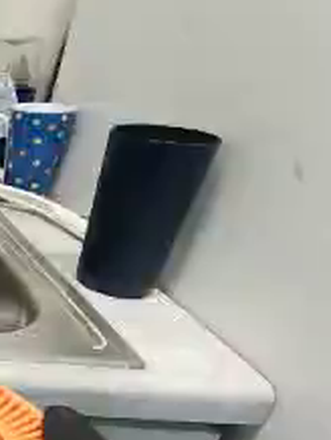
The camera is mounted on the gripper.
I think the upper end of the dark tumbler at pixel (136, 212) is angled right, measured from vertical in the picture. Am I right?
Yep
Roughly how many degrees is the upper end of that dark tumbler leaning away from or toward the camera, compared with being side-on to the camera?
21 degrees toward the camera
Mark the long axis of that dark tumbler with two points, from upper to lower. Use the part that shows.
(170, 126) and (104, 292)
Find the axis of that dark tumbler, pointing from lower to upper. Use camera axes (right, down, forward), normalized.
[0.29, -0.89, -0.35]
